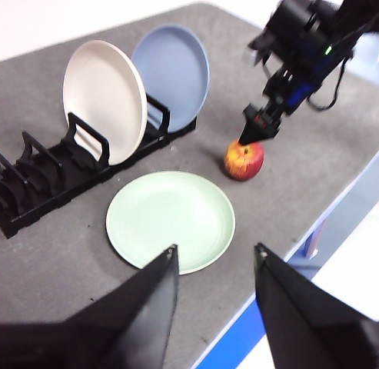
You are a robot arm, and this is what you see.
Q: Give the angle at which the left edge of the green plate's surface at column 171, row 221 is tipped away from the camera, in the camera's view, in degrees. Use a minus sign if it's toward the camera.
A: -2
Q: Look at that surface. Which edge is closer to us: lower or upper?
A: Lower.
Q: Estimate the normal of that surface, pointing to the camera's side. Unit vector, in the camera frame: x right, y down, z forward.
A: (0.06, -0.65, -0.76)
